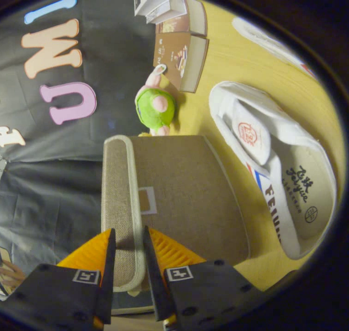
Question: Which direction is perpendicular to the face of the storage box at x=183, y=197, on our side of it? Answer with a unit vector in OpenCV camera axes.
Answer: x=0.32, y=-0.59, z=-0.74

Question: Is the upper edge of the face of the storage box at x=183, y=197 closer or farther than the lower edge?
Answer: Farther.

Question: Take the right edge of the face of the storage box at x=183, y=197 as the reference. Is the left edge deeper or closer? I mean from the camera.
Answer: Closer.

